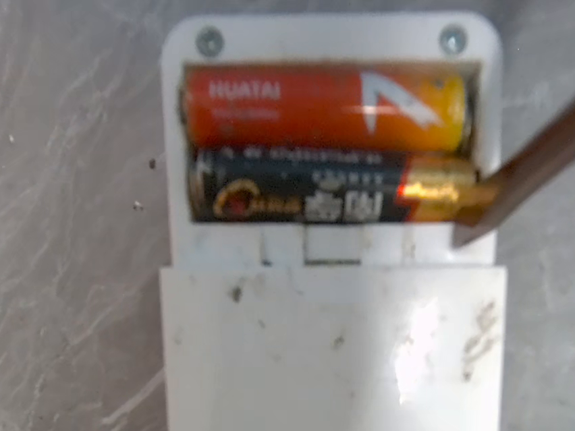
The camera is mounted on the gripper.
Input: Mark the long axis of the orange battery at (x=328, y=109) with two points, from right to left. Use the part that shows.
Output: (x=472, y=112) and (x=181, y=106)
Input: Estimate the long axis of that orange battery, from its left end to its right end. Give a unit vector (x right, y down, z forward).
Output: [0.99, 0.00, -0.11]
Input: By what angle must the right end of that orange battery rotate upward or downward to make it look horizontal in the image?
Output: turn it up by 1 degree
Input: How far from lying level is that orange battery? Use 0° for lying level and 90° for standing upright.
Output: 24 degrees
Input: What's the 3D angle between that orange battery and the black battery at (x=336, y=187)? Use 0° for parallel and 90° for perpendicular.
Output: 1 degree
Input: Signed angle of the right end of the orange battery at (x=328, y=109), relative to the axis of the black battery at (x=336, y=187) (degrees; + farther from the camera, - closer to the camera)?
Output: 1
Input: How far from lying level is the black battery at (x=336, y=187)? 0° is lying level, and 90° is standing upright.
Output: 23 degrees
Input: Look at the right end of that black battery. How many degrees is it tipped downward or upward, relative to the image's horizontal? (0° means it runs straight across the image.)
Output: down by 1 degree
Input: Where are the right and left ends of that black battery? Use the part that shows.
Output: (x=484, y=191) and (x=188, y=184)
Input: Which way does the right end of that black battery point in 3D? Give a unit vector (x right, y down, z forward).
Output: [0.99, 0.00, -0.13]
